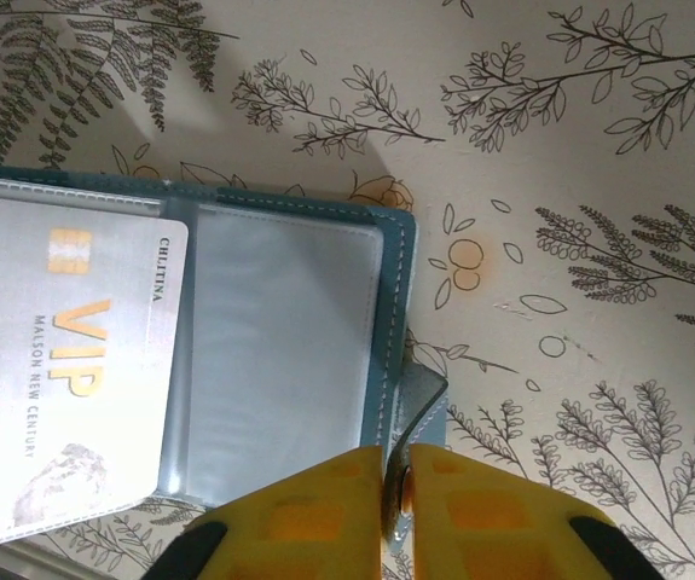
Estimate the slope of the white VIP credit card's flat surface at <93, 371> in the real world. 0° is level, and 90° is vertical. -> 57°.
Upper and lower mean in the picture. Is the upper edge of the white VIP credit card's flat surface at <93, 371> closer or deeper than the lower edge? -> Closer.
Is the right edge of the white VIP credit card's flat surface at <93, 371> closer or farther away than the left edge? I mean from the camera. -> Farther away.
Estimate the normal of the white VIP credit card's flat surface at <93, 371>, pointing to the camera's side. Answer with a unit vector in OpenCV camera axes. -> [0.60, 0.27, -0.75]
